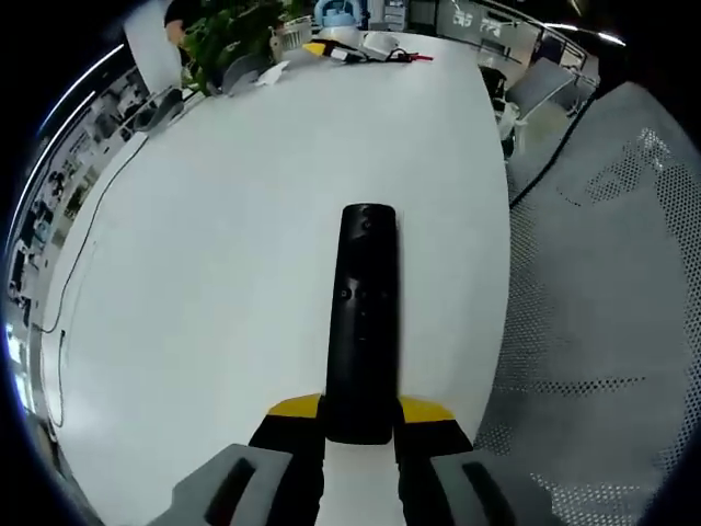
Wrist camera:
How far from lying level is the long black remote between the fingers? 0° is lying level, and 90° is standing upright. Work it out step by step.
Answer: Ends: lower x=359, y=444; upper x=367, y=203
Axis, upper to lower (right, down, forward): x=-0.05, y=0.92, z=-0.38
Up: x=-0.08, y=-0.43, z=-0.90
Result: 3 degrees
